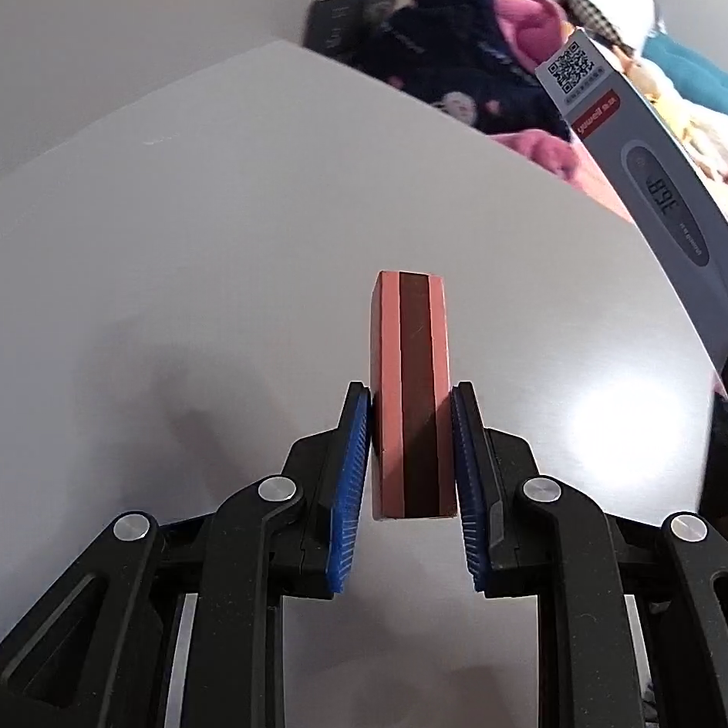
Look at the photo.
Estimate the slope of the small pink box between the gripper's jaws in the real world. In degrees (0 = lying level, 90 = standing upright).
10 deg

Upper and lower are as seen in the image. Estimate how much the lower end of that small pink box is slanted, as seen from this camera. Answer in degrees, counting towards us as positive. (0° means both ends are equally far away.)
16

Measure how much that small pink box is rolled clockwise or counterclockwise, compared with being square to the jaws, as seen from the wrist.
CCW by 2 deg

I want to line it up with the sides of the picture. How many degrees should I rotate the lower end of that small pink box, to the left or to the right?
turn it left by 2 deg

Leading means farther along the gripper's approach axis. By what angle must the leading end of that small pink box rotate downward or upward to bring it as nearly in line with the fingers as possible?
turn it down by 47 deg

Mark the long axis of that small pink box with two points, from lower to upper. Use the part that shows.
[415, 519] and [408, 270]

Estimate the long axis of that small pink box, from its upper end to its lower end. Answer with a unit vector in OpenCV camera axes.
(-0.01, 0.95, -0.32)

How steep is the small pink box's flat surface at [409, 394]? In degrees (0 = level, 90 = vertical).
12 deg

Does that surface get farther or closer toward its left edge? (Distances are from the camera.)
closer

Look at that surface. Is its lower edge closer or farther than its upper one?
closer

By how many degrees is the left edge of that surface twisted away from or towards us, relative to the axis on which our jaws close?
towards by 10 deg

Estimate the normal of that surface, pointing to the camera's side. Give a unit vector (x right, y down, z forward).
(0.09, -0.32, -0.94)

